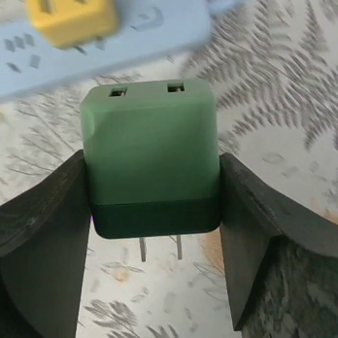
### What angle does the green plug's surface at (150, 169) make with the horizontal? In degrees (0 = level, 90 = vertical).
23 degrees

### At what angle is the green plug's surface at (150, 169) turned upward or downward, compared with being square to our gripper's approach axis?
33 degrees up

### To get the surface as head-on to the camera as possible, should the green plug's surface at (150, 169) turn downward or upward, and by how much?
turn it 25 degrees up

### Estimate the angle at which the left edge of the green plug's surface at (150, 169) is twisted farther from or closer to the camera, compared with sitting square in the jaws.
0 degrees

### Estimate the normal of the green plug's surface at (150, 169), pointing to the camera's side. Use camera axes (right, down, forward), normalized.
[0.01, 0.42, -0.91]

